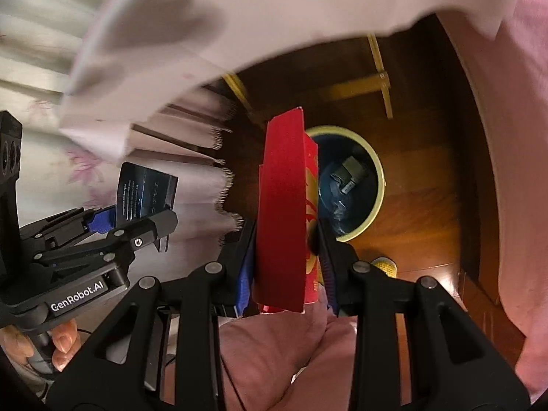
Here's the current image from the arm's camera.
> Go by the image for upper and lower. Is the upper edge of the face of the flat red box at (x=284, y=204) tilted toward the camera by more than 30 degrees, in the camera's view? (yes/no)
No
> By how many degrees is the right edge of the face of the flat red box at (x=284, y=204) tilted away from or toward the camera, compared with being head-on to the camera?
Toward by 26 degrees
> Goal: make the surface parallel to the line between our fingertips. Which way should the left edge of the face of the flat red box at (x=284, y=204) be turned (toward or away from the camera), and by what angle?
Turn it toward the camera by 24 degrees
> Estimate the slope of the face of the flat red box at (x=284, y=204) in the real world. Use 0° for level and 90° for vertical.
19 degrees
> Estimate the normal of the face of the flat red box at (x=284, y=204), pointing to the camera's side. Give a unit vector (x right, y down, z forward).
[-0.46, -0.25, -0.85]
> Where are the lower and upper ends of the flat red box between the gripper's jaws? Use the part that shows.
(x=279, y=314) and (x=290, y=106)
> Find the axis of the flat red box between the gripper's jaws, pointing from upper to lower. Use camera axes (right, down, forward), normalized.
[-0.07, 0.97, -0.24]
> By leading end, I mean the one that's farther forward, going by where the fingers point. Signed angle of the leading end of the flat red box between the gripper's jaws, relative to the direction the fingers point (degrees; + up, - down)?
50
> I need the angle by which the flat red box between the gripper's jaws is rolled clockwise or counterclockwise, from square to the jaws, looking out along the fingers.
Clockwise by 3 degrees
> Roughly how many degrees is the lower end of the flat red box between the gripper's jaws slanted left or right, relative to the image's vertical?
Left by 3 degrees
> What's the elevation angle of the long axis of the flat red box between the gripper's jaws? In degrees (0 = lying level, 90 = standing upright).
18 degrees
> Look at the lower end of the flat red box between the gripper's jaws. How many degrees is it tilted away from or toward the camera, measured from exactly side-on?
Toward by 16 degrees
